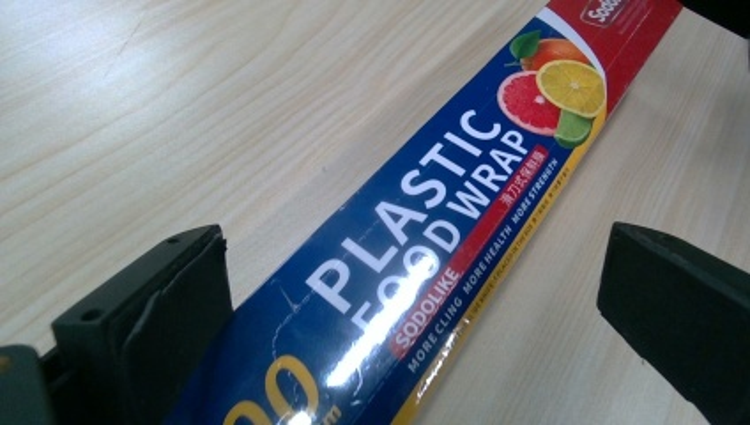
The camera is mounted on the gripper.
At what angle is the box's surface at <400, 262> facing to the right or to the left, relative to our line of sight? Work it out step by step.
Normal (right, down, forward): [0.06, -0.48, -0.87]
Result: right by 8 deg

